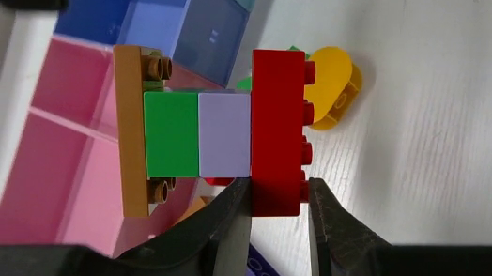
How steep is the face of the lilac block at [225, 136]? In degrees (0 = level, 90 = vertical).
37 degrees.
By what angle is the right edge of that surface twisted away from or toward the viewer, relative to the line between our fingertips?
7 degrees away.
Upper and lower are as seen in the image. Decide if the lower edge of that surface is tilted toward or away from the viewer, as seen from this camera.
Away.
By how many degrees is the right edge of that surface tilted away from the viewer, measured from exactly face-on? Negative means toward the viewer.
-3
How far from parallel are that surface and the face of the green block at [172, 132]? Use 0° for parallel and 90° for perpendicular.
1 degree.
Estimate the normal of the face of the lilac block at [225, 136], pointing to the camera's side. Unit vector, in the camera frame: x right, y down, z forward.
(-0.01, 0.18, -0.98)
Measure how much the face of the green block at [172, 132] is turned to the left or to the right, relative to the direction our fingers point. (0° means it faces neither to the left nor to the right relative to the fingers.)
10 degrees right.
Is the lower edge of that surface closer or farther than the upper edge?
Farther.
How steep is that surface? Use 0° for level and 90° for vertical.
36 degrees.
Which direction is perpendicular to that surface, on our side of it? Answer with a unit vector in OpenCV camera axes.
(0.00, 0.17, -0.98)
